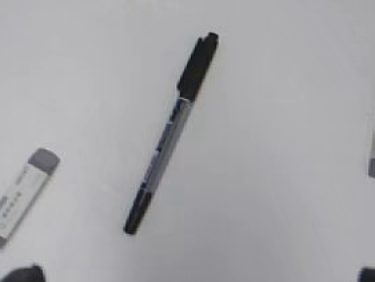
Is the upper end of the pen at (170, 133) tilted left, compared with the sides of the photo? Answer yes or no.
no
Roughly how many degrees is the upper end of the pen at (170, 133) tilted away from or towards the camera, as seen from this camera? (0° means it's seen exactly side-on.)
10 degrees away from the camera
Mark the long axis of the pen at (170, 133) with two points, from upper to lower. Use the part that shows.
(211, 32) and (129, 234)
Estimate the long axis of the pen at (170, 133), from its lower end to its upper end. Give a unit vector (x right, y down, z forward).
x=0.37, y=-0.91, z=0.17
